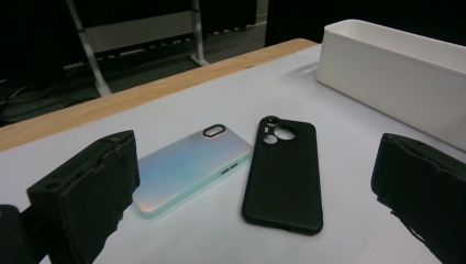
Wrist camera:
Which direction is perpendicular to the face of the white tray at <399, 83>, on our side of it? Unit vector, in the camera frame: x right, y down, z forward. (-0.78, 0.44, -0.44)
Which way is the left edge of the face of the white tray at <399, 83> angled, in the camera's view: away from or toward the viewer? Away from the viewer.
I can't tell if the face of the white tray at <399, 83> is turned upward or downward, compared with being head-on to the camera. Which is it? Downward.
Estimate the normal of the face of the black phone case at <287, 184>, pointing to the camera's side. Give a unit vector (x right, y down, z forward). (0.02, -0.75, -0.66)
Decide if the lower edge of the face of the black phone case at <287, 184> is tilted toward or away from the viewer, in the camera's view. Toward the viewer.
